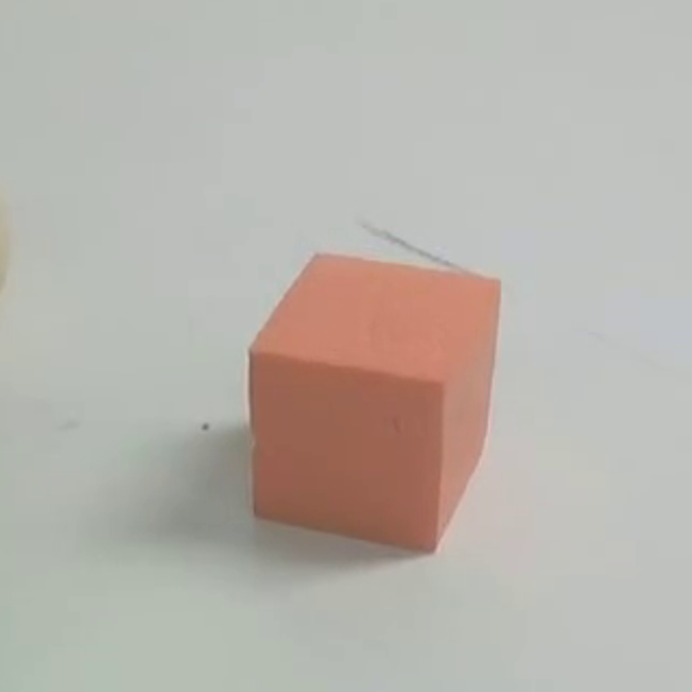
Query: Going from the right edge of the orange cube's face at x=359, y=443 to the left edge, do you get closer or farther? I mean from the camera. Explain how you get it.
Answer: Normal (right, down, forward): (-0.32, 0.49, -0.81)
Result: Farther
